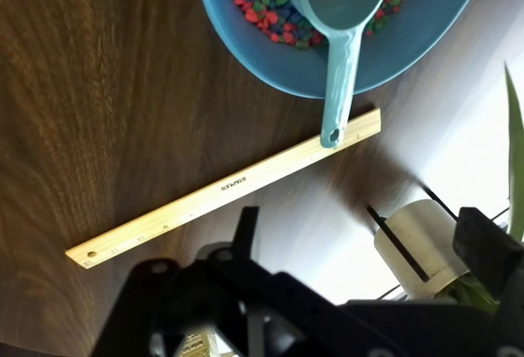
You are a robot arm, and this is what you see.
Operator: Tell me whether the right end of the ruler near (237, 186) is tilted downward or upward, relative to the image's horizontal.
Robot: Up.
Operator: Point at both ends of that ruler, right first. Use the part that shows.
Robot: (383, 117) and (70, 264)
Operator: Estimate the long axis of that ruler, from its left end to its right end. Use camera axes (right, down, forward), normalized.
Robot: [0.90, -0.43, 0.04]
